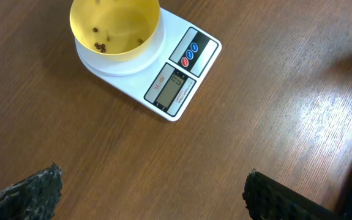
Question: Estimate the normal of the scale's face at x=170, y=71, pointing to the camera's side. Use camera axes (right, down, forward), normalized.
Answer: x=0.14, y=-0.15, z=-0.98

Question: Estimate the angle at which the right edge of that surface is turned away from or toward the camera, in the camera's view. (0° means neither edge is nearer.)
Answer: 7° away

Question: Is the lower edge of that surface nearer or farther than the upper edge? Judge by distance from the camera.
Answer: nearer

